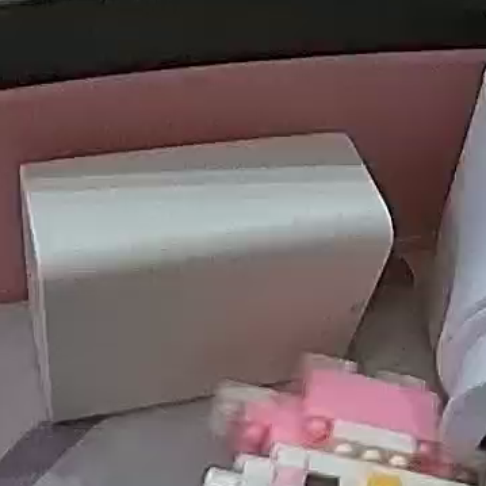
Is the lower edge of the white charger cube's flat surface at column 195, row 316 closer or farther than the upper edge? Farther.
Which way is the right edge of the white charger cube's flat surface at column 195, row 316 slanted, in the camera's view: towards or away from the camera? Away from the camera.
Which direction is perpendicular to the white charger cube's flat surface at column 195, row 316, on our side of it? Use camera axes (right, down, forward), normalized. [0.25, 0.66, -0.71]
